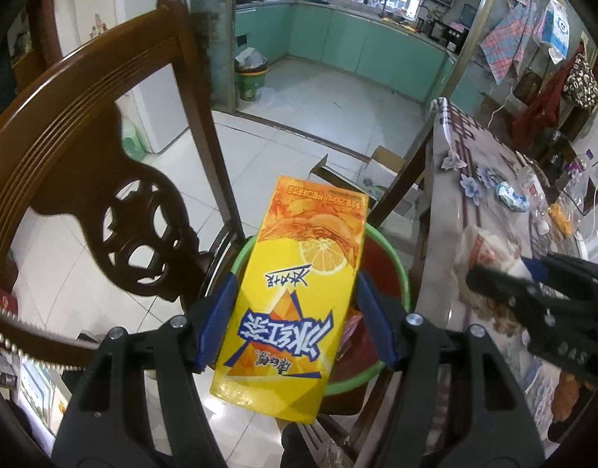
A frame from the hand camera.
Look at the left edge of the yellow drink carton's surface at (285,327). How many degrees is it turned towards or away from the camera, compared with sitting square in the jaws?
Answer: 1° away from the camera.
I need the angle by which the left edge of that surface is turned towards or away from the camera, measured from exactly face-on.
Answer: 3° away from the camera.
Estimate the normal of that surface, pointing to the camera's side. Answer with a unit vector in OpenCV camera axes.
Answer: [0.00, -0.43, -0.90]
